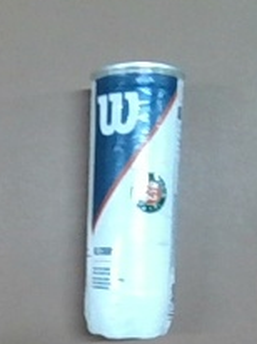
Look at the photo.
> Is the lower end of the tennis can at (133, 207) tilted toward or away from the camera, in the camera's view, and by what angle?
4 degrees toward the camera
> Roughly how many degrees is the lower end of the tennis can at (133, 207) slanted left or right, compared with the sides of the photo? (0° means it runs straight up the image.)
4 degrees left
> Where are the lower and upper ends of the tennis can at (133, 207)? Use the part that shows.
(124, 338) and (143, 62)
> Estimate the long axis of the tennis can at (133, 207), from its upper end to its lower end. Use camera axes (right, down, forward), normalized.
(-0.05, 0.99, -0.11)
